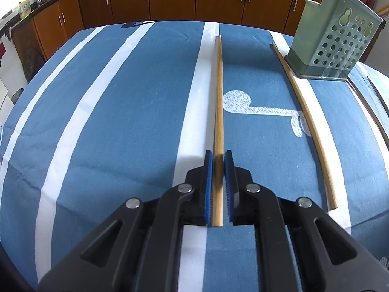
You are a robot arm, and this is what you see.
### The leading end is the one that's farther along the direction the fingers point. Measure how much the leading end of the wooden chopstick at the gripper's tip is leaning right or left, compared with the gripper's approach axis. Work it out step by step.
Ends: upper (220, 35); lower (217, 226)
Axis, lower to upper (right, down, forward): [0.09, -0.87, 0.48]
Fingers: [0.12, -0.43, 0.89]
Result: Right by 1°.

